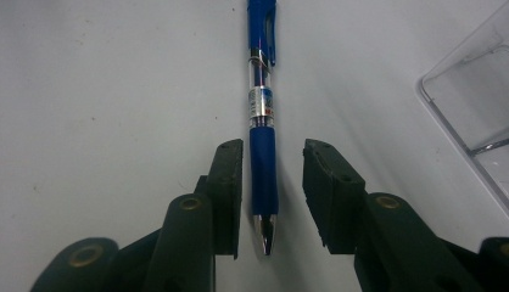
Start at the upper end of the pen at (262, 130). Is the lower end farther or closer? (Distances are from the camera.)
closer

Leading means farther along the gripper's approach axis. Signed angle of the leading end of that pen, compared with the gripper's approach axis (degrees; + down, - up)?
-55

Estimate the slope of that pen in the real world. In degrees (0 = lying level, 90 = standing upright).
0 degrees

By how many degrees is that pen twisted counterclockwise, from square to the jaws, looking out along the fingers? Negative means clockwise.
0

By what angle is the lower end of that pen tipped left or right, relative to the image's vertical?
1 degree right

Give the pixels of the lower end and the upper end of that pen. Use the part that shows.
(263, 254) and (261, 0)

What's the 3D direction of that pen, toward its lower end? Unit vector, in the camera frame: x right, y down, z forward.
x=0.00, y=0.96, z=-0.30

